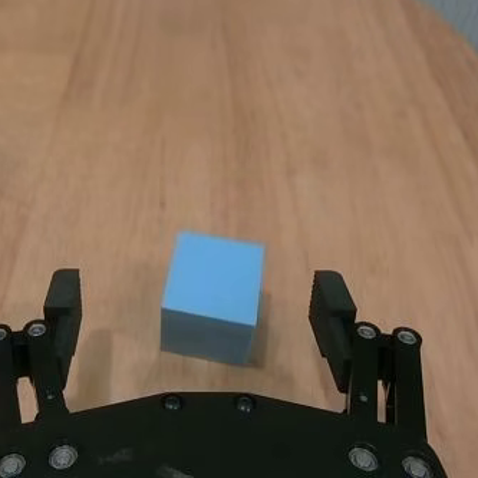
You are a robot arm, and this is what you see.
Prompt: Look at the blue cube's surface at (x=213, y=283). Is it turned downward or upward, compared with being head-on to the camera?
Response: Up

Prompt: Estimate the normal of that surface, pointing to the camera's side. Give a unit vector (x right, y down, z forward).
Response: (0.11, -0.57, -0.82)

